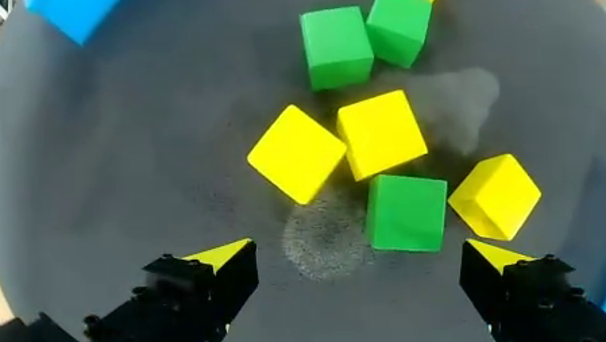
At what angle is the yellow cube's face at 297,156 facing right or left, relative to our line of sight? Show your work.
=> Normal (right, down, forward): [-0.05, -0.04, -1.00]
Result: 4° left
